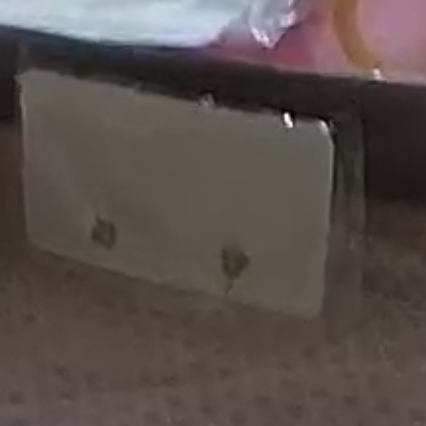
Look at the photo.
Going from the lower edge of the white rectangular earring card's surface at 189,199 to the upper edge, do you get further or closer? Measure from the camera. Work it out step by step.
Normal (right, down, forward): [-0.38, 0.34, -0.86]
Result: closer
